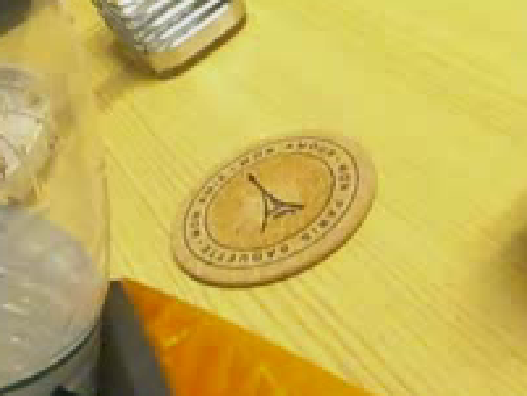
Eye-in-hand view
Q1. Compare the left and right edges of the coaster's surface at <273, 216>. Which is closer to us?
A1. The right edge

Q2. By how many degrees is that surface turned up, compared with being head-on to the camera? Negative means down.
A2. 43

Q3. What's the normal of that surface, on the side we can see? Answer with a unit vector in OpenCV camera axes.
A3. [-0.33, -0.67, -0.67]

